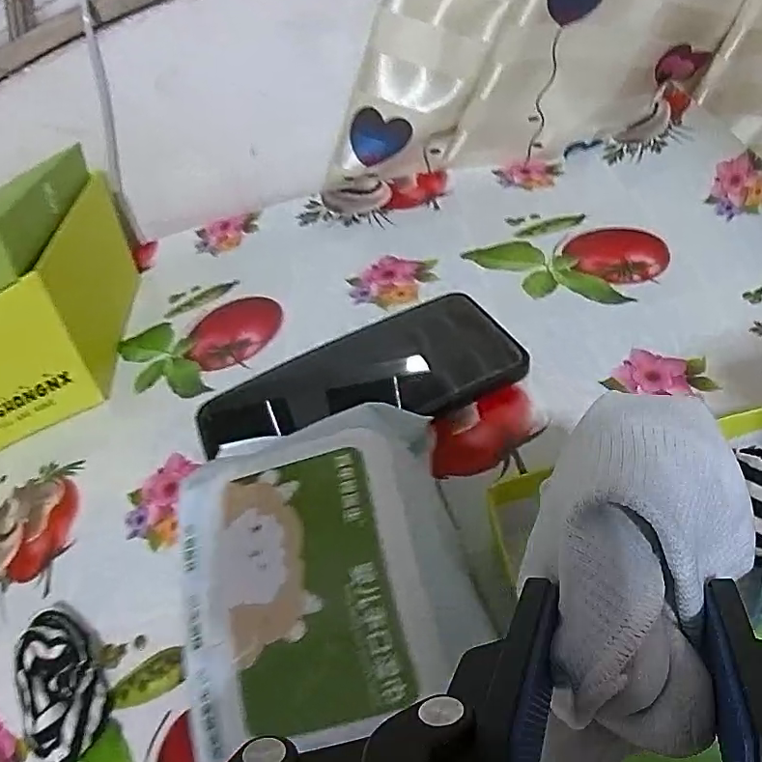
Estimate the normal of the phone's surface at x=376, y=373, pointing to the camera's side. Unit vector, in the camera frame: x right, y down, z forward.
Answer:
[-0.17, -0.72, -0.67]
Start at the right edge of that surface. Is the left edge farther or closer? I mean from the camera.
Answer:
Farther
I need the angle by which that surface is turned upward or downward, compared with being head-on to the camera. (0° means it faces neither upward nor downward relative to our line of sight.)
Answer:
48° upward
